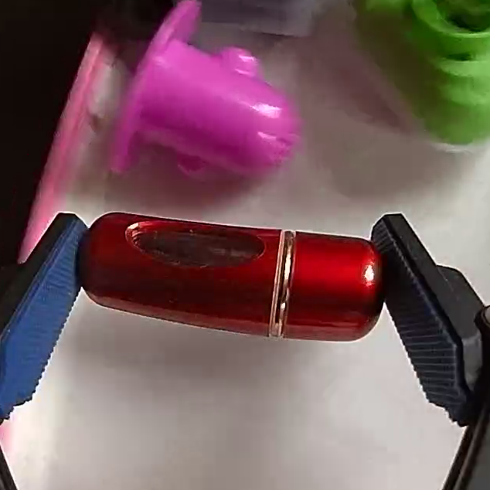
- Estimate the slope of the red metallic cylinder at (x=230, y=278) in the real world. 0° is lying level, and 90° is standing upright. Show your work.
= Ends: right (x=383, y=294); left (x=79, y=250)
Axis, left to right (right, down, forward): (0.99, 0.13, -0.08)
Up: (-0.20, -0.18, -0.96)
Result: 9°
